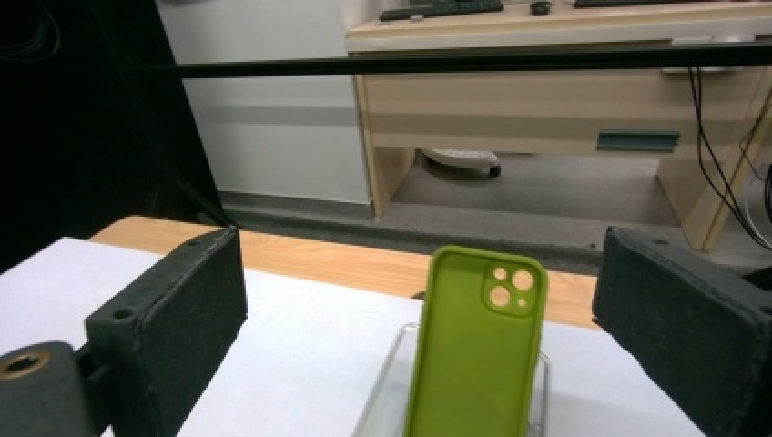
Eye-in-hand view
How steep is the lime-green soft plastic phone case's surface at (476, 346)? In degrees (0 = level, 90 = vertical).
51°
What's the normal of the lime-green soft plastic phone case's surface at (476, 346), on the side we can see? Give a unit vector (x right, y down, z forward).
(-0.30, -0.13, -0.94)
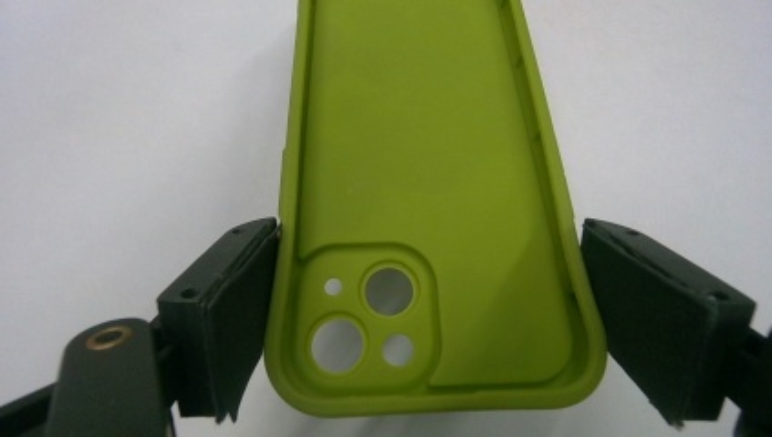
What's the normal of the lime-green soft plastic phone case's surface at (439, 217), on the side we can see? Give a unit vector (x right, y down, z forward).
(0.02, -0.40, -0.91)
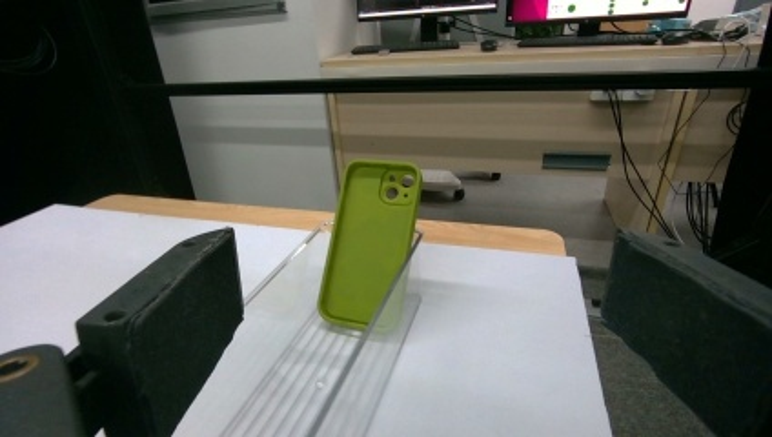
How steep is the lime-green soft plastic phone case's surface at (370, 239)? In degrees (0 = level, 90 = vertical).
51°
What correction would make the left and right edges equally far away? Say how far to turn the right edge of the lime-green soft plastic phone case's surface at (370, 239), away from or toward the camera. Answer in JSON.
{"turn": "away", "degrees": 17}
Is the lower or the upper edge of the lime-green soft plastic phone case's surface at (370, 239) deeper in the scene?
the upper edge
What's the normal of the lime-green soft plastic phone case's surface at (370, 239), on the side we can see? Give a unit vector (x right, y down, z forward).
(-0.25, -0.23, -0.94)
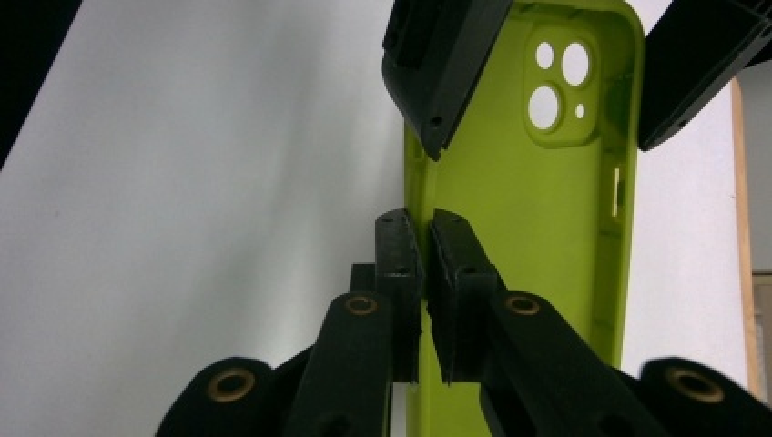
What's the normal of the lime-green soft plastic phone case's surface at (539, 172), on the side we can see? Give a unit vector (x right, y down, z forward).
(0.18, 0.21, -0.96)
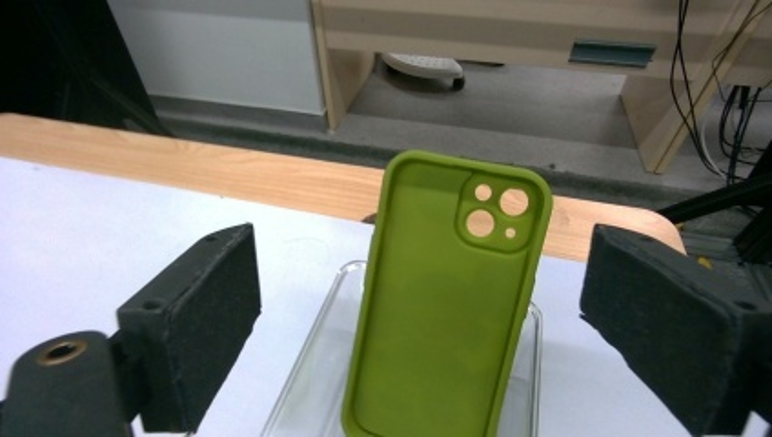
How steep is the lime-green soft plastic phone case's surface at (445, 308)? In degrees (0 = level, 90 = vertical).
50°
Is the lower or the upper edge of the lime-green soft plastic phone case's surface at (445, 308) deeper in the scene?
the lower edge
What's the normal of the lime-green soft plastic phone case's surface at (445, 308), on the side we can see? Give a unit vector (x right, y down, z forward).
(-0.20, 0.07, -0.98)
